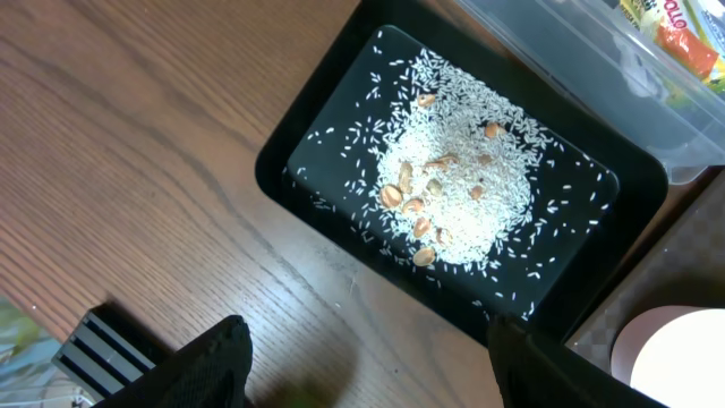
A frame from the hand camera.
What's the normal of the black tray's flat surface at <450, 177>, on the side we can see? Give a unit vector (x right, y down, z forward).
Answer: (-0.07, 0.02, -1.00)
